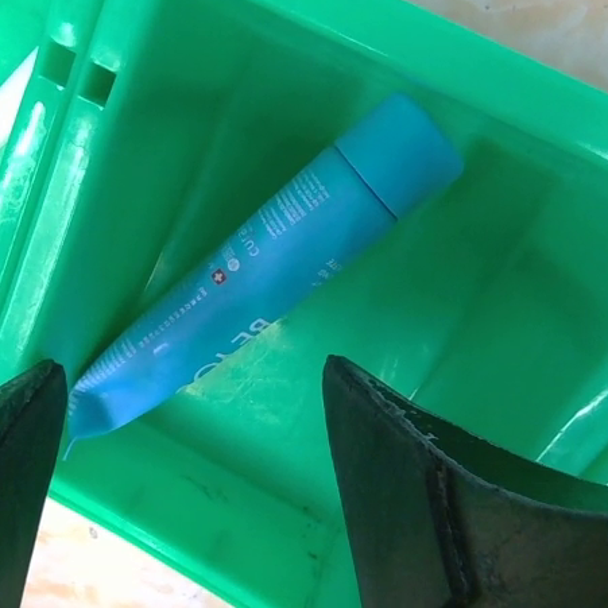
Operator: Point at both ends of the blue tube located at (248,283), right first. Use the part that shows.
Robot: (436,127) and (69,433)
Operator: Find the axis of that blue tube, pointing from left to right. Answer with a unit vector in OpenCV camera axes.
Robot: (0.76, -0.61, -0.23)
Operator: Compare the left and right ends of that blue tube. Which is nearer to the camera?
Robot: the right end
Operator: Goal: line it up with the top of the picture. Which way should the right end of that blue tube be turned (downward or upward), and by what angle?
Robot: turn it downward by 40°
